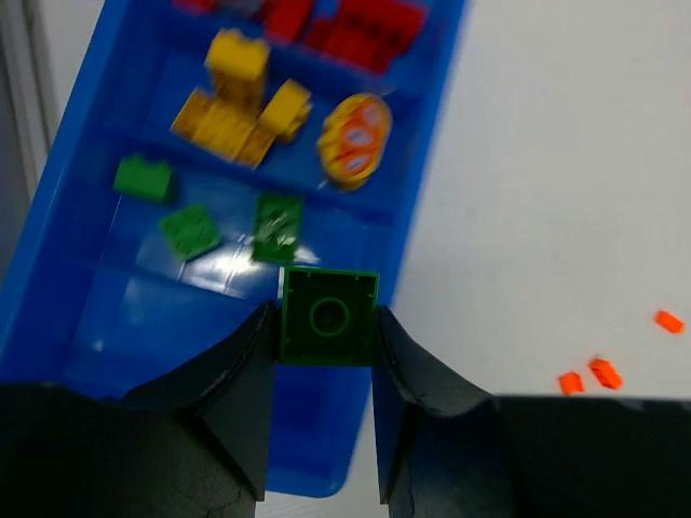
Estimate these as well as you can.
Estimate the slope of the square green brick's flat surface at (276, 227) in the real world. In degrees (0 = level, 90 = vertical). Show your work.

Normal (right, down, forward): x=0.18, y=-0.04, z=-0.98
Up: x=0.20, y=-0.05, z=-0.98
Result: 1°

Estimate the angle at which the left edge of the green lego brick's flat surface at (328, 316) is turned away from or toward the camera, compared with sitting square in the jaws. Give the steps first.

Normal (right, down, forward): x=0.15, y=-0.03, z=-0.99
Line between the fingertips: x=1.00, y=0.01, z=0.00
Result: Toward the camera by 9°

